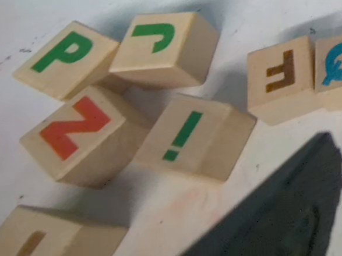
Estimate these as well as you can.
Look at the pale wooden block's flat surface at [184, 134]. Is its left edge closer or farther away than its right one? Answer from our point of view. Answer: farther away
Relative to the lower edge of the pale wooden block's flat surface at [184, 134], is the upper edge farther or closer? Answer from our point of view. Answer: farther
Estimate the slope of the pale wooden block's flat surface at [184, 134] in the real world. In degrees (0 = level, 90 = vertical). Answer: 1°
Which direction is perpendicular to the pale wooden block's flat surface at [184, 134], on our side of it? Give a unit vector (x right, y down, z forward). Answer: (-0.45, -0.29, -0.84)
